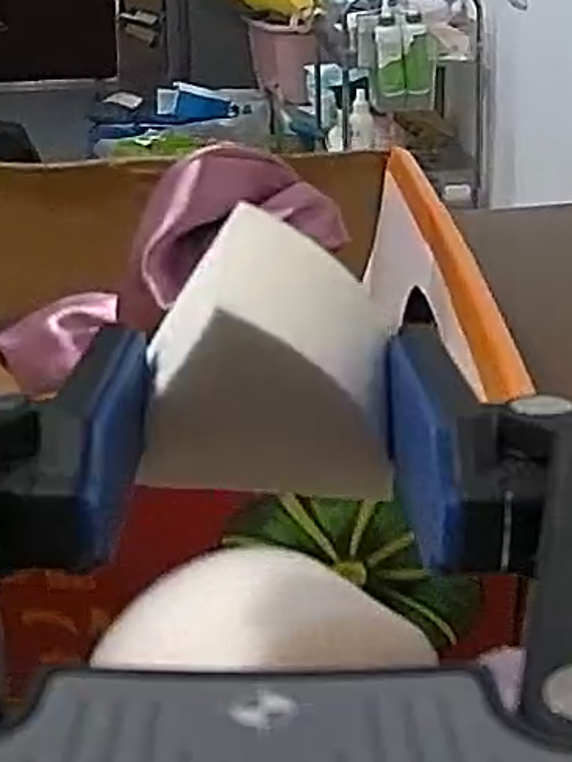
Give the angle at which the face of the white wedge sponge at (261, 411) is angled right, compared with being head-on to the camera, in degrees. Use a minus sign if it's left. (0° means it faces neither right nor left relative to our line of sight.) -3
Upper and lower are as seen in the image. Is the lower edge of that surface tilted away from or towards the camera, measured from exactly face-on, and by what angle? Away from the camera by 33 degrees
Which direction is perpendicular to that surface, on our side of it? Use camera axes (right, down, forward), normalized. x=-0.03, y=0.52, z=-0.85
